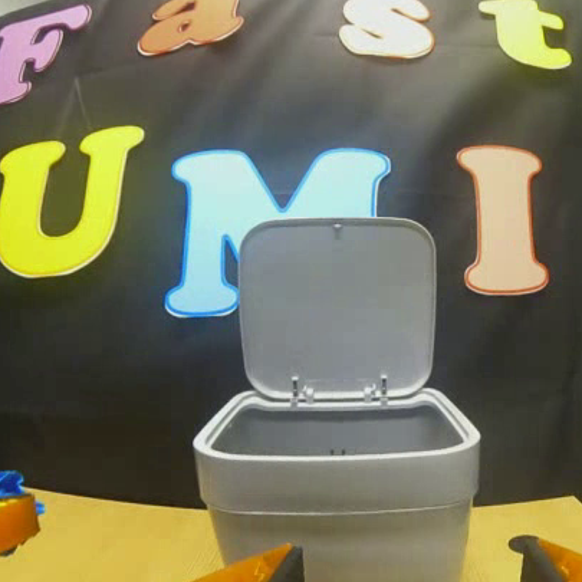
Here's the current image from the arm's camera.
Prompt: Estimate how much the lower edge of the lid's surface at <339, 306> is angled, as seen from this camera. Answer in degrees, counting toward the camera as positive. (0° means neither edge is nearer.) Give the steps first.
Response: Normal (right, down, forward): [-0.07, 0.04, -1.00]
Result: -5

